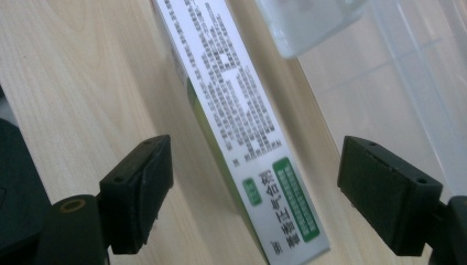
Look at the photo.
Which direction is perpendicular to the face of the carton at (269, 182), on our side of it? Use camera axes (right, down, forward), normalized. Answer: [0.17, 0.01, -0.98]
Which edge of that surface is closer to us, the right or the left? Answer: Left
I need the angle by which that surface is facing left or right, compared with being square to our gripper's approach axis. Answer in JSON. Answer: {"direction": "right", "degrees": 10}
